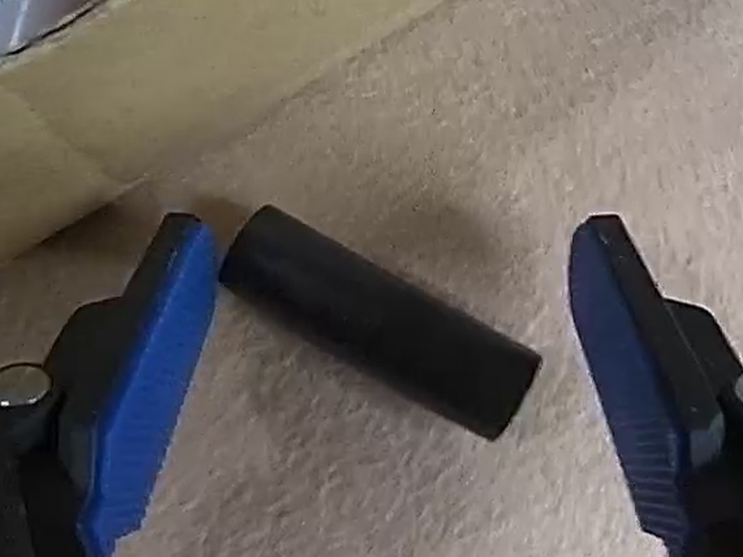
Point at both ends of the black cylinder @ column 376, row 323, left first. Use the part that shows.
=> column 233, row 237 and column 523, row 402
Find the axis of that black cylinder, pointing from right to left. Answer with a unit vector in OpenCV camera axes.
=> [-0.86, -0.50, 0.05]
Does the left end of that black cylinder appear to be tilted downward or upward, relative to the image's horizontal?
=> Upward.
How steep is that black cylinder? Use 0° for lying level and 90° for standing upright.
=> 1 degree.
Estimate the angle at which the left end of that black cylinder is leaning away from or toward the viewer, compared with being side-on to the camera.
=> 1 degree away from the viewer.
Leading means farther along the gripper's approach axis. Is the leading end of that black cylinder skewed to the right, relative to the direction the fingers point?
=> No.
